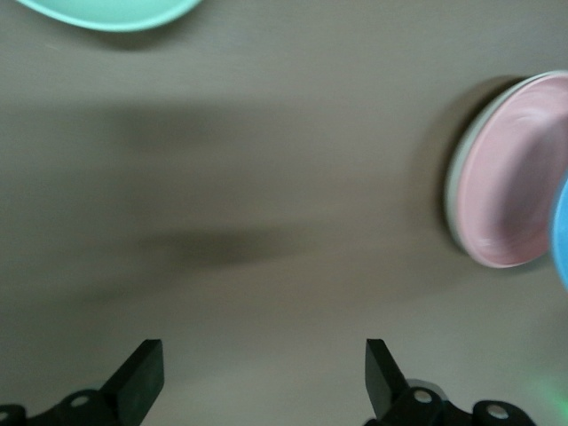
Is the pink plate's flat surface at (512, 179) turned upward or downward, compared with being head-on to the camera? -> Down.
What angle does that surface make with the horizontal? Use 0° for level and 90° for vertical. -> 2°.
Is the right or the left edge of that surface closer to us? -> Left.
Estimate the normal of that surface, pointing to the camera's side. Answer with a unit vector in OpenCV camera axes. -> x=0.29, y=0.34, z=-0.90
